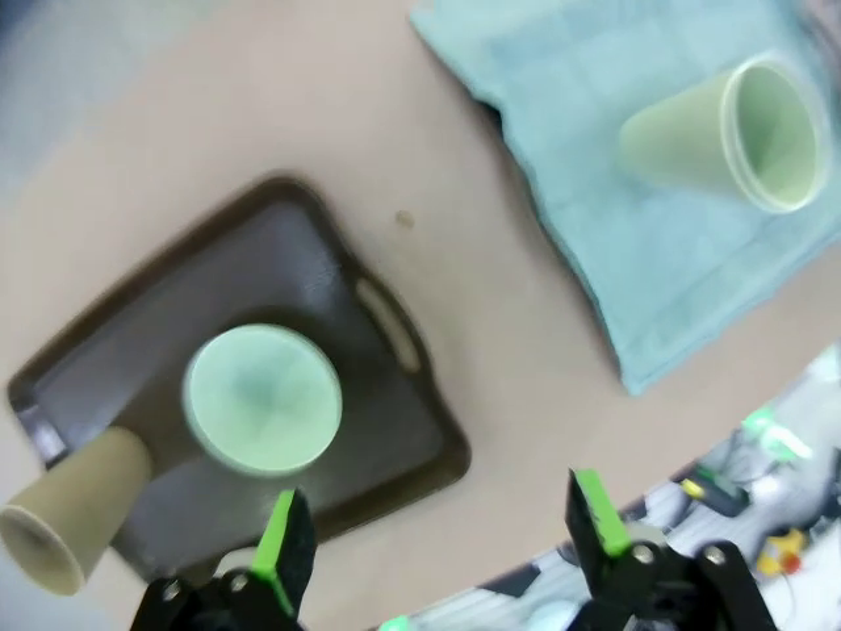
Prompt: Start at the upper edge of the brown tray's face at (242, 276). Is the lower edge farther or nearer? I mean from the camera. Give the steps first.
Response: Normal (right, down, forward): (0.07, 0.23, -0.97)
Result: Farther

